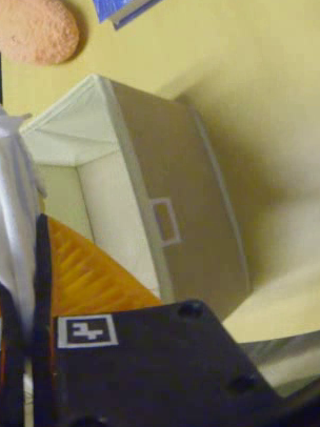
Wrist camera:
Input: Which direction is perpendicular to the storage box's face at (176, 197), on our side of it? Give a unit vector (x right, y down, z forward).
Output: x=0.82, y=-0.25, z=-0.52
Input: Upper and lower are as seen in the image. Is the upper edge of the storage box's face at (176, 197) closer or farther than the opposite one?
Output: farther
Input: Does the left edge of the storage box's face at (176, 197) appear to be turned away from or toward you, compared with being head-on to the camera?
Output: toward
